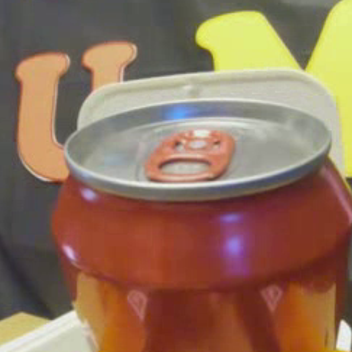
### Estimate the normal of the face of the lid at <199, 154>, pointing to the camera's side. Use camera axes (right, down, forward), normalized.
x=-0.08, y=-0.88, z=-0.47

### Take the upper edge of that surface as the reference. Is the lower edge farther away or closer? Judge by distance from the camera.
Closer.

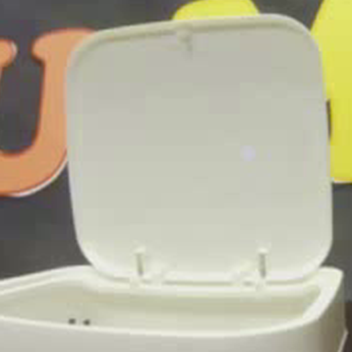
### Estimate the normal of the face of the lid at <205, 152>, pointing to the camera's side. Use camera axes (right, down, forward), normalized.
x=-0.35, y=0.11, z=-0.93

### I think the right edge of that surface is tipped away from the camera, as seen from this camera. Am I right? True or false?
False.

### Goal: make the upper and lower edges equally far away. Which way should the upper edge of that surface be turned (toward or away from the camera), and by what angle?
Turn it 4 degrees away from the camera.

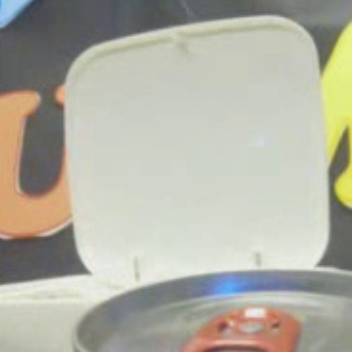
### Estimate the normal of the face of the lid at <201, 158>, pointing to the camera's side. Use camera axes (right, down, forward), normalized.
x=-0.42, y=-0.01, z=-0.91

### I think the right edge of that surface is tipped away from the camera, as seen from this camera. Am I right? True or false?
False.

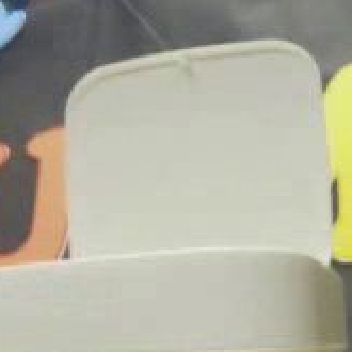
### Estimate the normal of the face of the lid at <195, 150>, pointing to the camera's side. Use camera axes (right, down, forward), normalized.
x=-0.36, y=-0.15, z=-0.92

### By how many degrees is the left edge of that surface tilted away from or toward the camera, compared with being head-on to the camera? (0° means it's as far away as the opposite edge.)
20 degrees away from the camera.

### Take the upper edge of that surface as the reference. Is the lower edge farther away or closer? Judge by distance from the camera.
Closer.

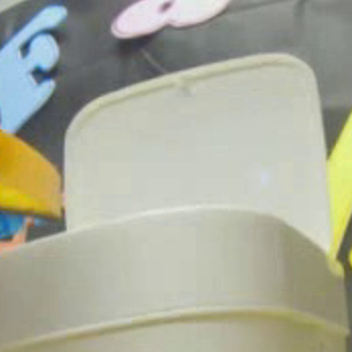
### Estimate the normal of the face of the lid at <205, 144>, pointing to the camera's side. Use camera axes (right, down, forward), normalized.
x=-0.43, y=-0.25, z=-0.87

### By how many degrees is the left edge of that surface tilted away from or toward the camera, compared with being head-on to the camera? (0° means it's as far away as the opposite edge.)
24 degrees away from the camera.

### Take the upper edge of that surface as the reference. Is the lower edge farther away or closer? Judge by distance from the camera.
Closer.

